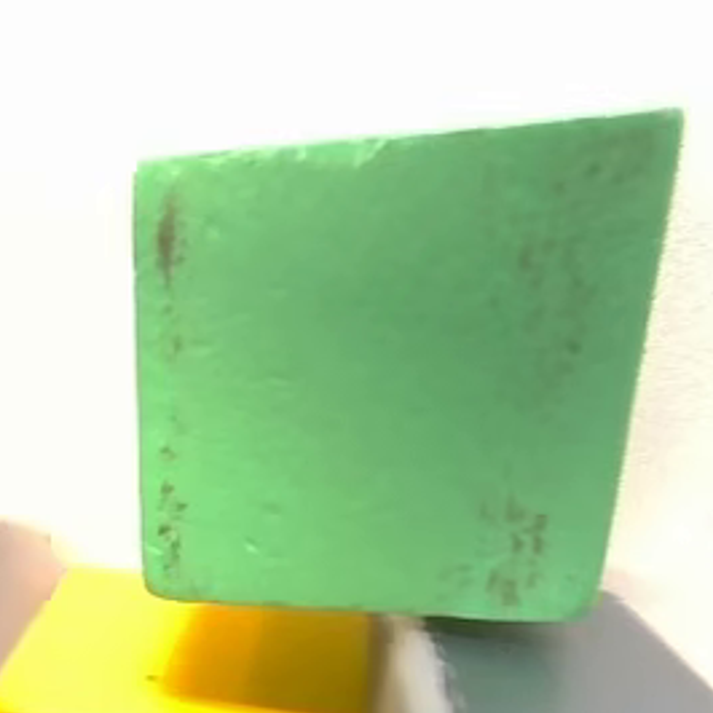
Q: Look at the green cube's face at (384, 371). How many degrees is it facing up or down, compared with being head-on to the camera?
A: 8° down
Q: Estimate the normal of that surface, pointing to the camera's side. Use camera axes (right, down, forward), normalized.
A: [-0.01, 0.13, -0.99]
